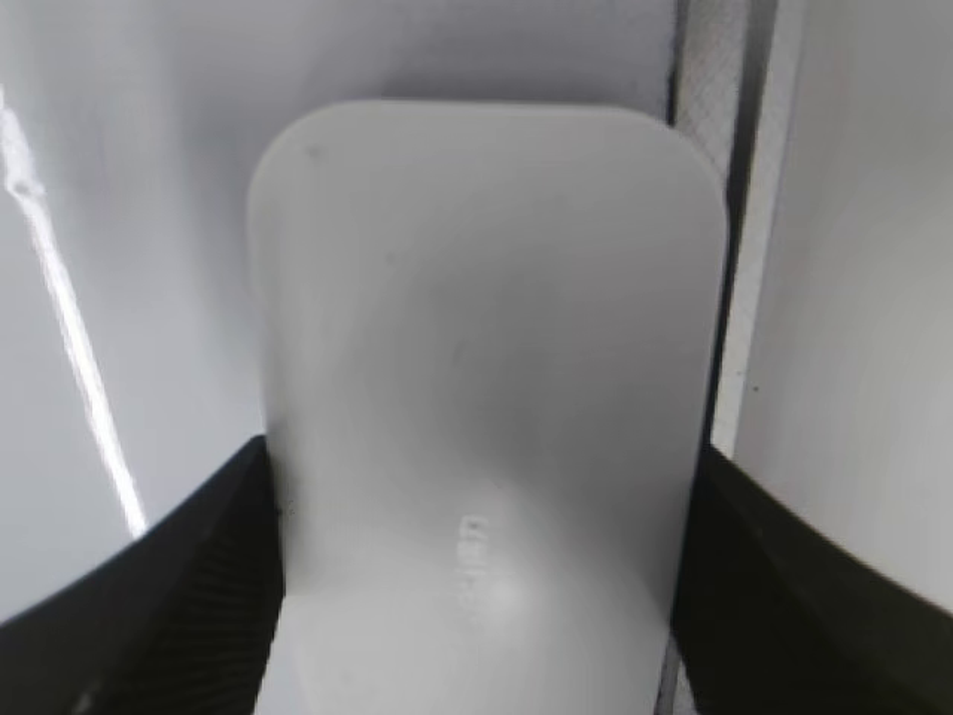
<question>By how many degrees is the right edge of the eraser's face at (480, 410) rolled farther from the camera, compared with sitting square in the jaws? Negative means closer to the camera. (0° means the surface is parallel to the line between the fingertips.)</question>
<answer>-4</answer>
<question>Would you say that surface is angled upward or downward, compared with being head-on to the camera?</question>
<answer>Downward</answer>
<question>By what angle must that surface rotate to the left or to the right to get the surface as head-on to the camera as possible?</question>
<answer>Turn it to the right by 3 degrees</answer>
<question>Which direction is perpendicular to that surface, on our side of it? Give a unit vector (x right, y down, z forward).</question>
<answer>[-0.05, 0.37, -0.93]</answer>
